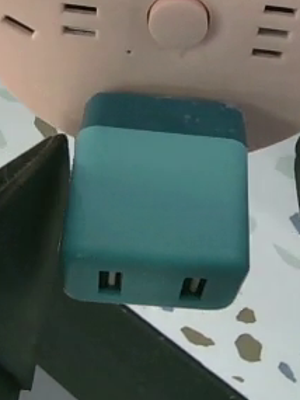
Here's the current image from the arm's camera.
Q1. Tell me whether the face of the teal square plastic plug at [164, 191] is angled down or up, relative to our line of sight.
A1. Up

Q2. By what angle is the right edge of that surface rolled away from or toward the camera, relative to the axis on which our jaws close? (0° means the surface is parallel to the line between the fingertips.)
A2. 7° away

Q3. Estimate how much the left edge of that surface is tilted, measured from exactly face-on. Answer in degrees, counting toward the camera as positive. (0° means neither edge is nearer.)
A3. 5

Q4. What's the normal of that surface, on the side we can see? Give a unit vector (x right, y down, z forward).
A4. [0.06, -0.32, -0.94]

